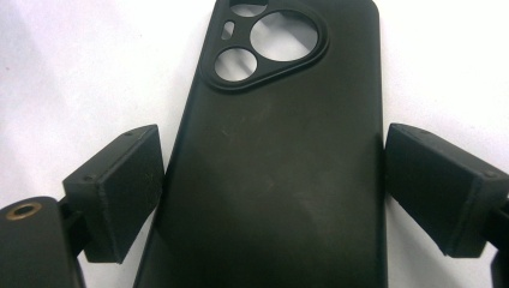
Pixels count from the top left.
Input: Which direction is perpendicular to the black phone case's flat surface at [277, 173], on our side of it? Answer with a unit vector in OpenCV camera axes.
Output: [-0.07, -0.39, -0.92]
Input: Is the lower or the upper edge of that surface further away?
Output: The upper edge.
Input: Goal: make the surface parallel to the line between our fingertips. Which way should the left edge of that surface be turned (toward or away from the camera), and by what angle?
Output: Turn it 4° toward the camera.
